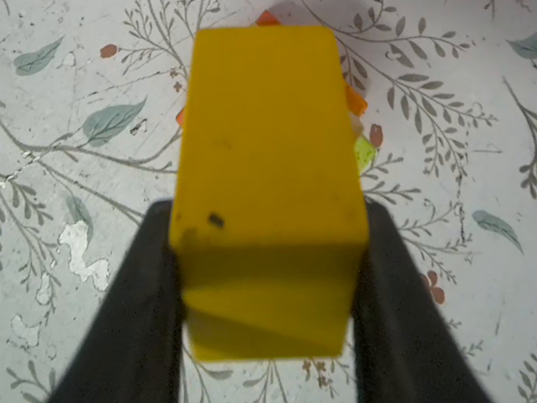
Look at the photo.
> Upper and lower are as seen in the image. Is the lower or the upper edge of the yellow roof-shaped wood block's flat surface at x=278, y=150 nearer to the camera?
the lower edge
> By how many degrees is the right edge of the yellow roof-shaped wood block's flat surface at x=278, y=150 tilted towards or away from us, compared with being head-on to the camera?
0 degrees
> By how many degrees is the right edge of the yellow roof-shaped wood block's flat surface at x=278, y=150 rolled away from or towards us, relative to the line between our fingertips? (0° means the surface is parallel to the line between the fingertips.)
1 degree towards us
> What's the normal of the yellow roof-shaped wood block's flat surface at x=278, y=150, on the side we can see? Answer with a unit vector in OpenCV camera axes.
(-0.02, -0.50, -0.87)
